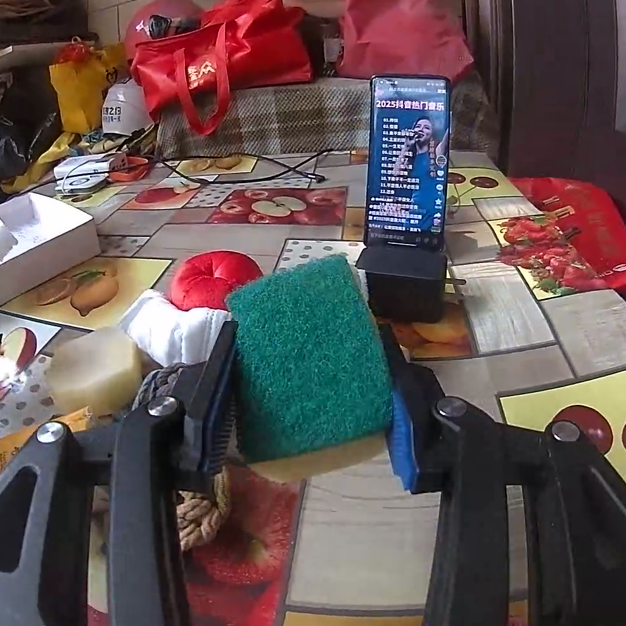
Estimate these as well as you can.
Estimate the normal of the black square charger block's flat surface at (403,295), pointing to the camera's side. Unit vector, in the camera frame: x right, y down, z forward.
[-0.30, 0.51, -0.80]

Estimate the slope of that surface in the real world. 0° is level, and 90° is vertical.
85 deg

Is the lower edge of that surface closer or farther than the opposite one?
farther

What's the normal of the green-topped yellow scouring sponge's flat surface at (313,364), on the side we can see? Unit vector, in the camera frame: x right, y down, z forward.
[-0.18, -0.45, -0.87]

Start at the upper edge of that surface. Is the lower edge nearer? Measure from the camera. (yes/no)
yes

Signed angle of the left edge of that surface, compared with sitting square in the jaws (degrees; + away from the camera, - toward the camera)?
11

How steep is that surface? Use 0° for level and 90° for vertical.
26 deg

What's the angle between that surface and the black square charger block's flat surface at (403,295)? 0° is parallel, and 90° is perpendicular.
59 deg

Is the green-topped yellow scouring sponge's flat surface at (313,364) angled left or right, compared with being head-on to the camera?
left

